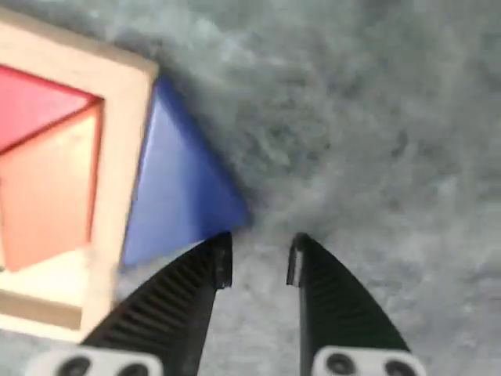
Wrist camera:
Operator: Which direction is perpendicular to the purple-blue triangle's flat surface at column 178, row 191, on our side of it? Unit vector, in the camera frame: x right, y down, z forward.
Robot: [0.02, 0.60, -0.80]
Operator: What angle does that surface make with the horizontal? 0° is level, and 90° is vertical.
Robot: 3°
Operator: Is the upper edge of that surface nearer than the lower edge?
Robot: yes
